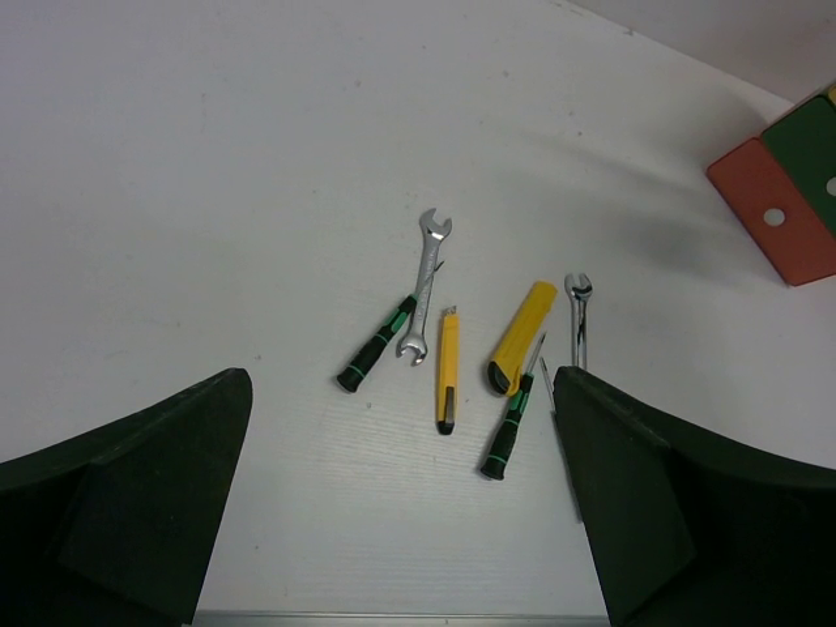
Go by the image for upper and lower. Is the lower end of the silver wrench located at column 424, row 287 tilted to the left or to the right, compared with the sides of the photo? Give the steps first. Ends: lower column 410, row 364; upper column 437, row 210
Result: to the left
